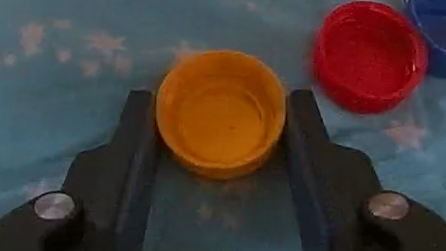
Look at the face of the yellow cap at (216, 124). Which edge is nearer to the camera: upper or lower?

Lower

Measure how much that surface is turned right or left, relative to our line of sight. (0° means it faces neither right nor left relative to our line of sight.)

0°

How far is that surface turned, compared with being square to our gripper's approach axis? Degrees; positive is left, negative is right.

0

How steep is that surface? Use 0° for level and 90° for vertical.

14°

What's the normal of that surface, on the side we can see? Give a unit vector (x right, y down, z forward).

[0.01, -0.16, -0.99]

